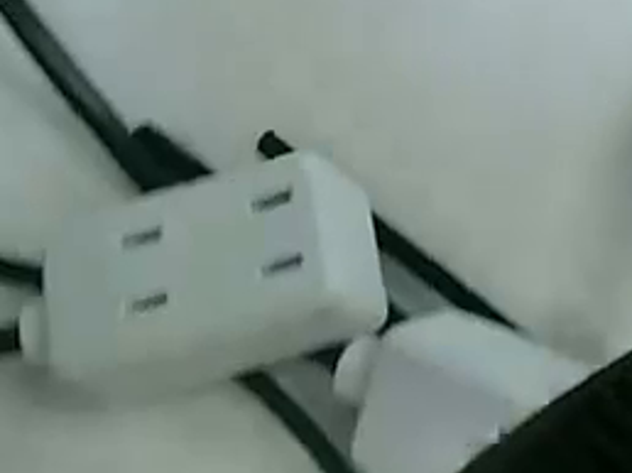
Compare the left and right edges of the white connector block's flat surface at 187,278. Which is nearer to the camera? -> right
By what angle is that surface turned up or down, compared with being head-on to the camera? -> up by 14 degrees
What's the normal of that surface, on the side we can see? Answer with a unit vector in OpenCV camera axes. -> [-0.48, -0.23, -0.84]
